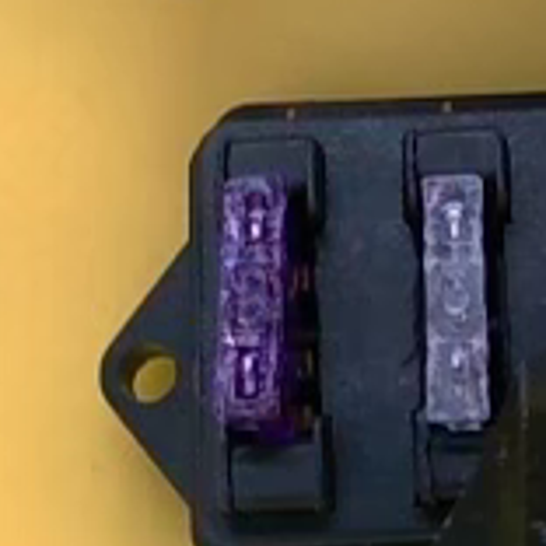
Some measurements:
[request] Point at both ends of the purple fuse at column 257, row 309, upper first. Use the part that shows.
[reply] column 257, row 176 and column 258, row 443
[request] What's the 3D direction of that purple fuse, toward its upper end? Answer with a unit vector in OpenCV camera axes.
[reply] (-0.01, -0.92, 0.39)
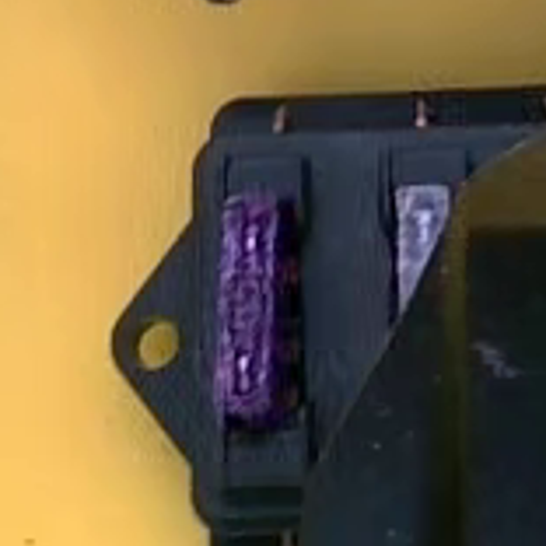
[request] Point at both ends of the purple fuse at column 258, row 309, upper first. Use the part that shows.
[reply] column 259, row 193 and column 257, row 429
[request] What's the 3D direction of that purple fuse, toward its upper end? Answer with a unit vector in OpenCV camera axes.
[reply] (0.00, -0.99, 0.15)
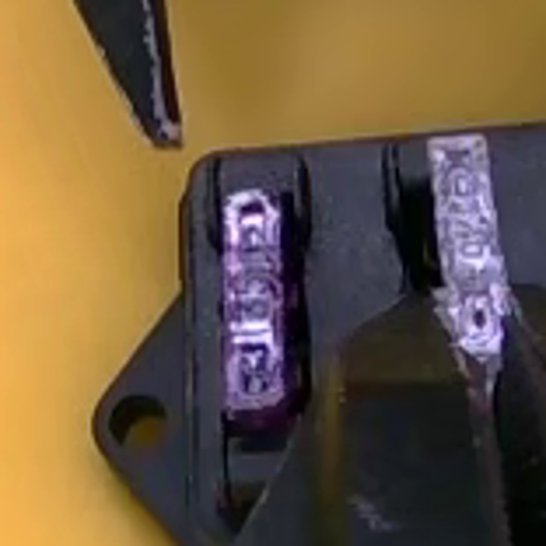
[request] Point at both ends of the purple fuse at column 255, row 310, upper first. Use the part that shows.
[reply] column 251, row 190 and column 260, row 432
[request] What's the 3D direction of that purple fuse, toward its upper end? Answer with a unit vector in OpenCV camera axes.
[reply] (-0.04, -0.88, 0.47)
